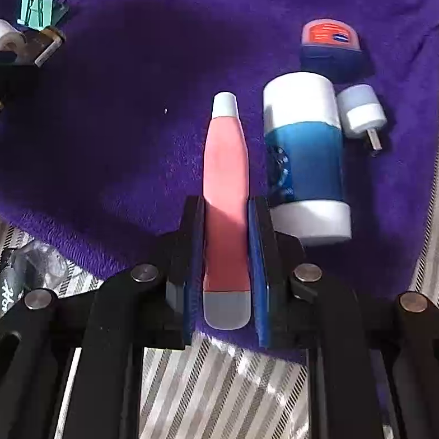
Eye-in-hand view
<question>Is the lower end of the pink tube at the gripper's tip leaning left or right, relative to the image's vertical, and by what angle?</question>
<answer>0°</answer>
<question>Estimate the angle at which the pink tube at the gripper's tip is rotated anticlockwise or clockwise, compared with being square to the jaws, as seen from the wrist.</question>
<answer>1° anticlockwise</answer>
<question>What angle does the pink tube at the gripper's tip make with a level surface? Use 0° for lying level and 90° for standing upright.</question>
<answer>1°</answer>
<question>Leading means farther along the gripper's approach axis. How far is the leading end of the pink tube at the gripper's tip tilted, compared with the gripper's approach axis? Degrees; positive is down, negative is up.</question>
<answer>-49</answer>
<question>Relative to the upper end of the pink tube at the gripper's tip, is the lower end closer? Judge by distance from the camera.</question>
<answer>yes</answer>
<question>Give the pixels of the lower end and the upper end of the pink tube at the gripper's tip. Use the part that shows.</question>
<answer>x=227, y=329 and x=225, y=92</answer>
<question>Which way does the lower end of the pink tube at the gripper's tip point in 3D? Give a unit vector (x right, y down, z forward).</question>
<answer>x=0.00, y=0.99, z=-0.17</answer>
